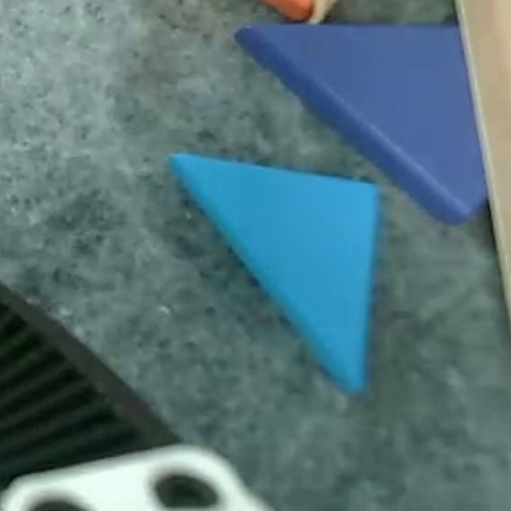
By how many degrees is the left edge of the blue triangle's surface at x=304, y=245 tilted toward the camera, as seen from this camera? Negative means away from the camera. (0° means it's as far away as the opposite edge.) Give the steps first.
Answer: Normal (right, down, forward): [0.17, -0.10, -0.98]
Result: 13
